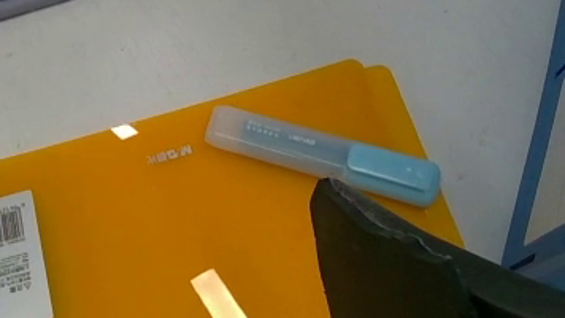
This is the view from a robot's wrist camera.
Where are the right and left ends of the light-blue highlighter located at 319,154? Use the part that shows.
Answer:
439,189 and 208,122
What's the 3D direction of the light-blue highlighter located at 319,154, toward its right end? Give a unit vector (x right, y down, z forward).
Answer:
x=0.95, y=0.28, z=-0.11
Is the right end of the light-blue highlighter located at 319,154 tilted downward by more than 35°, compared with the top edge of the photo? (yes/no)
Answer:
no
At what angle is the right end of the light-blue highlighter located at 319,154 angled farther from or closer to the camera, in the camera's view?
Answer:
closer to the camera by 3°
